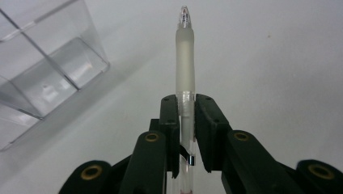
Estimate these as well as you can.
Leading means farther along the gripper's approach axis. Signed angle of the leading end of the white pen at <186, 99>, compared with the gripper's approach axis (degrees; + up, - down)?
68
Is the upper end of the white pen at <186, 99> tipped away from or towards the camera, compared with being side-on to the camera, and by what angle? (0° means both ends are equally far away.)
away by 3°
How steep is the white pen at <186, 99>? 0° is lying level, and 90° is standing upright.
18°
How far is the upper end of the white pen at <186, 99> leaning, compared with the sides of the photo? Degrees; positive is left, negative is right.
1
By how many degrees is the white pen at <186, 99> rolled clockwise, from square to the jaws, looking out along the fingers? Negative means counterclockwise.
-1
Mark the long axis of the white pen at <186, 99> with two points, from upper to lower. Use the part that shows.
<184, 6> and <188, 193>
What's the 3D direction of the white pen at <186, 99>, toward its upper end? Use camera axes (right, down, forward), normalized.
[-0.02, -1.00, 0.06]
